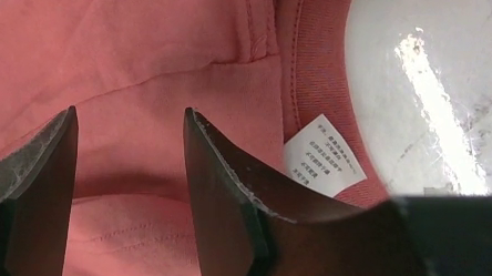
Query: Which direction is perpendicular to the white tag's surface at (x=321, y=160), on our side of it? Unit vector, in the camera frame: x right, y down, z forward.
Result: (-0.08, 0.30, -0.95)
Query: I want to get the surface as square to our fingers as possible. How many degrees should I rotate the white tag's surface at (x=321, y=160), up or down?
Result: turn it 41 deg down
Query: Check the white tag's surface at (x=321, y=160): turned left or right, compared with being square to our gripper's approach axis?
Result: left
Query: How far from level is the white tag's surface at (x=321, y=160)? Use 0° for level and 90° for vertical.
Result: 8 deg
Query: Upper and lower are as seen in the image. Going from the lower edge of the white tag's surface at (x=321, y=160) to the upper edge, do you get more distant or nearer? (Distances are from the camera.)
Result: nearer
